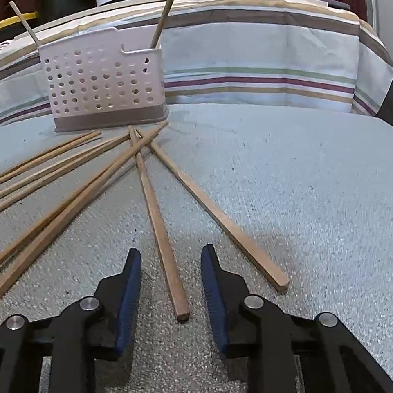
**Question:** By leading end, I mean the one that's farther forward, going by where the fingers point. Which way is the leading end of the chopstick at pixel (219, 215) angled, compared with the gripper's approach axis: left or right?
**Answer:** left

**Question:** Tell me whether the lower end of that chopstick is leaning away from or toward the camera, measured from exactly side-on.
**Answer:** toward the camera

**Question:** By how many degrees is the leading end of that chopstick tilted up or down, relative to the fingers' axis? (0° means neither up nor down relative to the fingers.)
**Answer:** up by 17 deg

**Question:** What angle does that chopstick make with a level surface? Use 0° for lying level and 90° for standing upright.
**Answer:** 0 deg

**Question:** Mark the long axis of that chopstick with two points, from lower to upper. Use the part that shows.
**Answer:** (287, 289) and (148, 143)

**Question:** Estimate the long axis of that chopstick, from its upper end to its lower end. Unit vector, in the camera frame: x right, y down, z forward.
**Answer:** [0.47, 0.49, -0.73]

